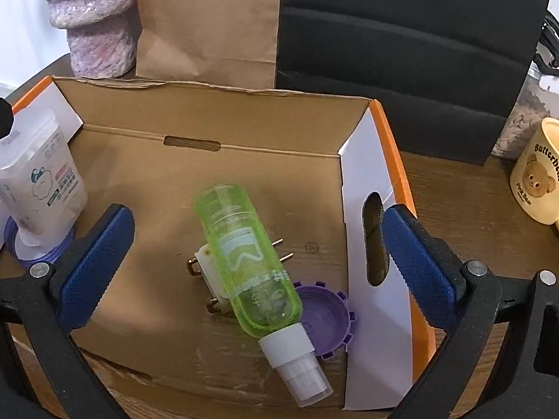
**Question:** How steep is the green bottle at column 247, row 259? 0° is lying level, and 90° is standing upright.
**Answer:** 5 degrees

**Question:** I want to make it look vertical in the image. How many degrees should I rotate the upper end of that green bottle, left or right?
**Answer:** turn it right by 23 degrees

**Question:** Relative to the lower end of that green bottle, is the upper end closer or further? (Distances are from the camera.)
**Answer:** further

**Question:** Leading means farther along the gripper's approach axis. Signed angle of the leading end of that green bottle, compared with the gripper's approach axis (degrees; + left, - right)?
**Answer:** 25

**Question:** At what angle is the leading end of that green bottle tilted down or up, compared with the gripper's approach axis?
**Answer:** up by 28 degrees

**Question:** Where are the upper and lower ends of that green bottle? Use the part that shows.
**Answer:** column 217, row 185 and column 279, row 330

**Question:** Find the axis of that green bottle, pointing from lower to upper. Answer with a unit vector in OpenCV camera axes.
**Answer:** (-0.41, -0.81, 0.42)

